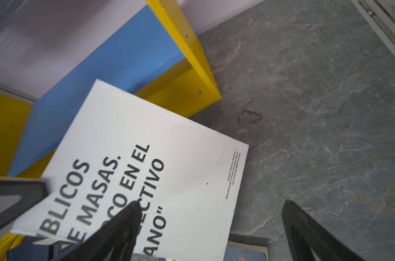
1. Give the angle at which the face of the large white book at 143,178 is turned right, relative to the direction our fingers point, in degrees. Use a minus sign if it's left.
21
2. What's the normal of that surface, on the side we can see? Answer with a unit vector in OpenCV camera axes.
(0.23, -0.12, -0.97)
